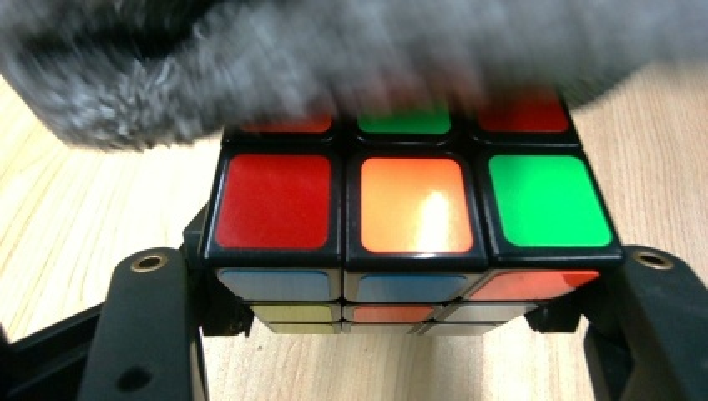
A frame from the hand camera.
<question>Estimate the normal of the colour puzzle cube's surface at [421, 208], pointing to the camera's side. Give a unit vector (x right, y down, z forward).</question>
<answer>x=0.01, y=-0.43, z=-0.90</answer>
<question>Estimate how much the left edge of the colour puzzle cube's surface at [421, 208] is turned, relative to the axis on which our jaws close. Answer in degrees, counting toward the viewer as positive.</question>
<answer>1</answer>
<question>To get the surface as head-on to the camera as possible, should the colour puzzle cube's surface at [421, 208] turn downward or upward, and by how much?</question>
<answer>turn it 25° down</answer>
